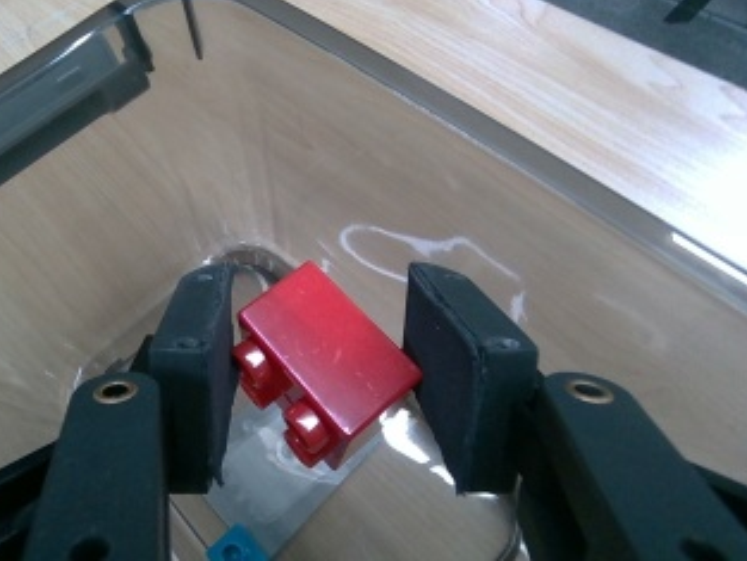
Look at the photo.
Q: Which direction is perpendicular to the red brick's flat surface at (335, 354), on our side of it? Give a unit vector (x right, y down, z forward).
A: (0.20, -0.55, -0.81)
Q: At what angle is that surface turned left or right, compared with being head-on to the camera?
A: 9 degrees right
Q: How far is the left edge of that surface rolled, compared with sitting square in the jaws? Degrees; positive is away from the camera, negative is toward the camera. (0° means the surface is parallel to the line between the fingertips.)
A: -2
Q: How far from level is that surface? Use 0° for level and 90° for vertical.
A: 10 degrees
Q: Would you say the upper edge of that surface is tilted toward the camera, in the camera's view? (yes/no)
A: no
